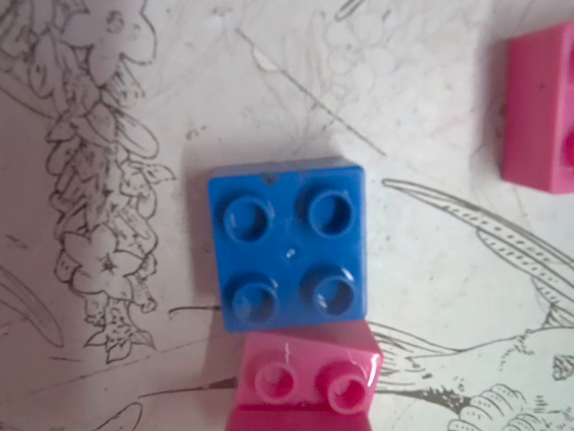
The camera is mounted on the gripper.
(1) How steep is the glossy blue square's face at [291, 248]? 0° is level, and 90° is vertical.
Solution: 2°
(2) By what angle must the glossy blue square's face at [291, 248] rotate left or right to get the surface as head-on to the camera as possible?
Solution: turn it 2° left
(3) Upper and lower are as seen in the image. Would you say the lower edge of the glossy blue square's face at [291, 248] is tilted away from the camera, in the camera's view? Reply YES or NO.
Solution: YES
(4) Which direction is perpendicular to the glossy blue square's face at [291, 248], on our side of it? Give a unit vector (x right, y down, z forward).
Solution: [0.02, 0.22, -0.97]
